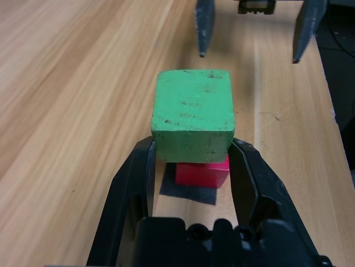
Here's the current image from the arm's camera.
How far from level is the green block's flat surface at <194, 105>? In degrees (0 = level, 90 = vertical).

11°

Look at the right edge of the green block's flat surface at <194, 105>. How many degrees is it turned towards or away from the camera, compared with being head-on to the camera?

3° towards

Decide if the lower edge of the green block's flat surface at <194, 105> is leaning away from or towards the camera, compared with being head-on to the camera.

towards

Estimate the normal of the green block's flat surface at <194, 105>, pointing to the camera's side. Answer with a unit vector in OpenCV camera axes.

(-0.10, -0.45, -0.89)

